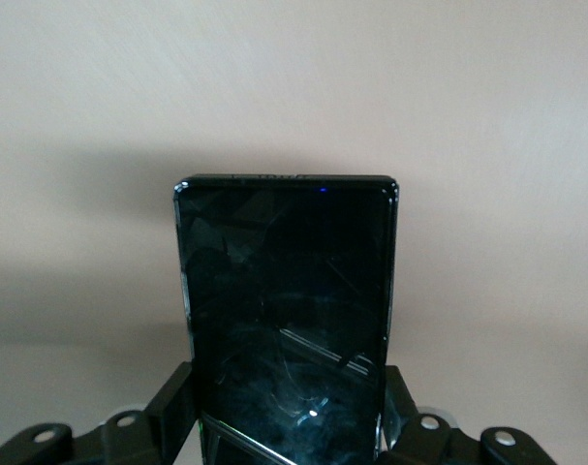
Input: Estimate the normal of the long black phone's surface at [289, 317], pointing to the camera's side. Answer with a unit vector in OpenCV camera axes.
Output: x=-0.18, y=0.25, z=-0.95
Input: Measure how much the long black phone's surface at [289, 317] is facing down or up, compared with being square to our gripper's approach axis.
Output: Down by 10°.
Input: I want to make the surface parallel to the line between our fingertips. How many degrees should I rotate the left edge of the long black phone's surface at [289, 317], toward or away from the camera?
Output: Turn it toward the camera by 8°.
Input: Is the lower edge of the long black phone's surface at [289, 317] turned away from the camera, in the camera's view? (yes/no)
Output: Yes.
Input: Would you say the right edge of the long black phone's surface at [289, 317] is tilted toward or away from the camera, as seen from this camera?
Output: Toward the camera.
